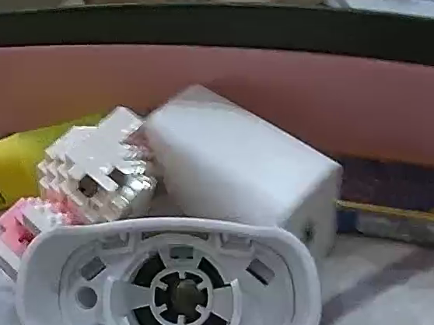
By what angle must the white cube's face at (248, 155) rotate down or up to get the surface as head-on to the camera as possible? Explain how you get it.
Normal (right, down, forward): (-0.11, -0.68, -0.72)
Result: turn it down by 44 deg

